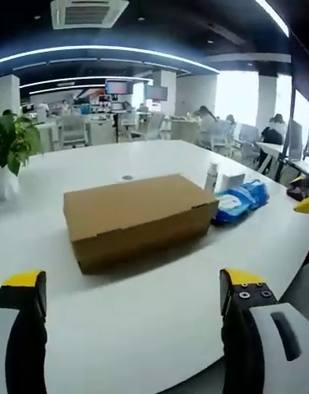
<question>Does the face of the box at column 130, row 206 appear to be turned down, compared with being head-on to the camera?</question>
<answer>no</answer>
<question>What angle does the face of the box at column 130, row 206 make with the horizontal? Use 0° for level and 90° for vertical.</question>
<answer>2 degrees</answer>
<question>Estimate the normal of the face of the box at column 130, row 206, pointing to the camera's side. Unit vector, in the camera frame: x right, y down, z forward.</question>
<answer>x=0.07, y=-0.85, z=-0.52</answer>
